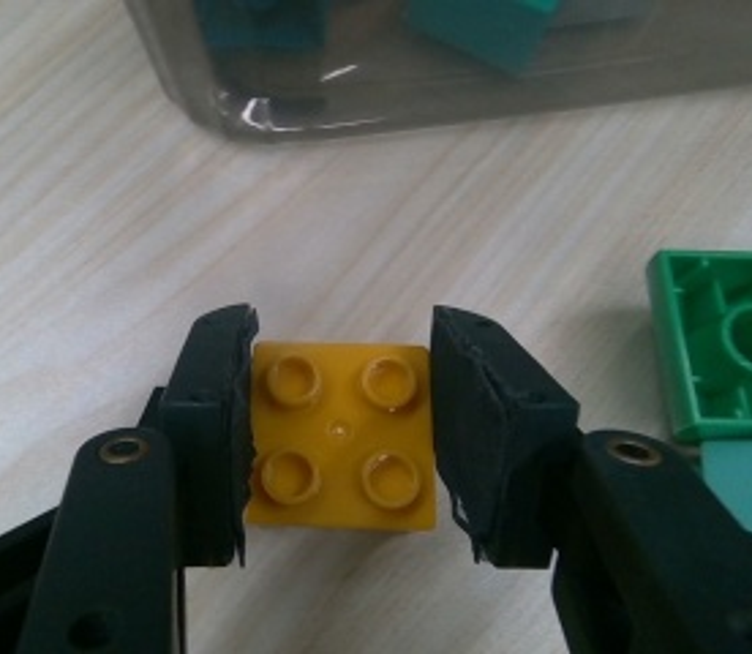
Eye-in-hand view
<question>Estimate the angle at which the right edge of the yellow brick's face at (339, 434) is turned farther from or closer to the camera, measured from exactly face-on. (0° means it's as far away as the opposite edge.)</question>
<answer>Farther from the camera by 5°</answer>
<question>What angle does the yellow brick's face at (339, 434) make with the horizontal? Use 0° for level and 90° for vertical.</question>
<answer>6°</answer>
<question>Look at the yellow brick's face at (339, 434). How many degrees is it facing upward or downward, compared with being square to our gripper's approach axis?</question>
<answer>Upward by 31°</answer>
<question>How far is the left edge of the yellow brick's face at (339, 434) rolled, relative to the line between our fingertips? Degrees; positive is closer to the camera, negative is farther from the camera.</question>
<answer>0</answer>
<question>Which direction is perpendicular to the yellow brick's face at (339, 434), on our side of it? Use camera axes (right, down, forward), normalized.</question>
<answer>(0.14, -0.24, -0.96)</answer>
